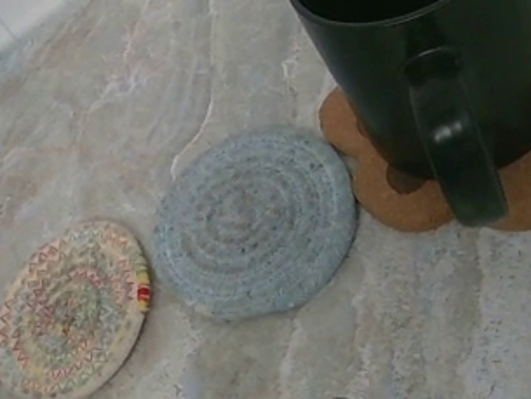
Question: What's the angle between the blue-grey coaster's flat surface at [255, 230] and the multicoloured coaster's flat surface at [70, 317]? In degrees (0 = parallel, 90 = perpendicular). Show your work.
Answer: Normal (right, down, forward): (-0.41, -0.50, -0.76)
Other normal: (-0.40, -0.52, -0.76)
Result: 1 deg.

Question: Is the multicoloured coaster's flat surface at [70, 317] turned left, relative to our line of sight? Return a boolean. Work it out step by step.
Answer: Normal (right, down, forward): (-0.40, -0.52, -0.76)
Result: True

